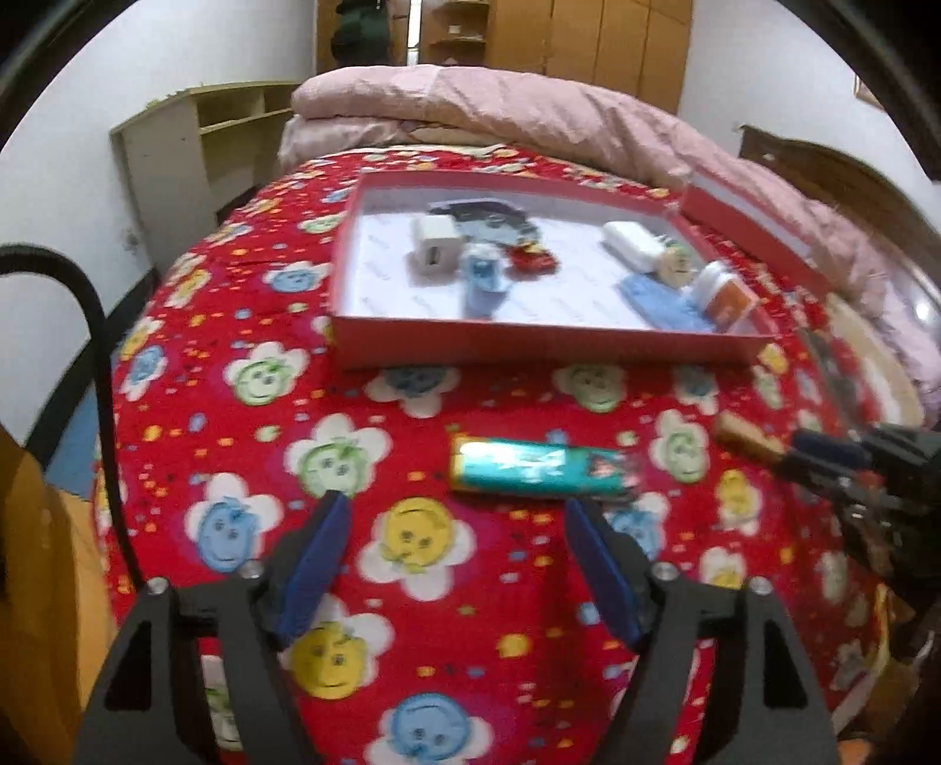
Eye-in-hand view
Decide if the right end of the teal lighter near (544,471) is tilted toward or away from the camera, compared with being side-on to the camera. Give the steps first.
Ends: right (639,476); left (449,462)
Axis, left to right (right, down, forward): (0.99, 0.11, 0.08)
Result: Away from the camera.
